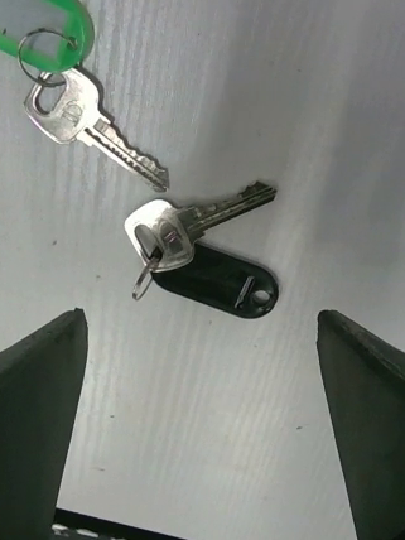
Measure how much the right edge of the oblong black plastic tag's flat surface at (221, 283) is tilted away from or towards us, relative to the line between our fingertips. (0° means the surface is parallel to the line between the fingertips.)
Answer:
7 deg towards
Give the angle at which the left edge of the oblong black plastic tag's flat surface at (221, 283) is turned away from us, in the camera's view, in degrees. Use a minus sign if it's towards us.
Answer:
6
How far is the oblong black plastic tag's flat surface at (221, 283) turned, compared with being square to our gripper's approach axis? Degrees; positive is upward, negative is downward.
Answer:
24
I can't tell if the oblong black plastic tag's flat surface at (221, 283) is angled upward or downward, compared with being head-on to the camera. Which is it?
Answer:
down
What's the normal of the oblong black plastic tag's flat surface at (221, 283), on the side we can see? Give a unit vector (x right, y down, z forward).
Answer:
(-0.13, 0.45, -0.88)
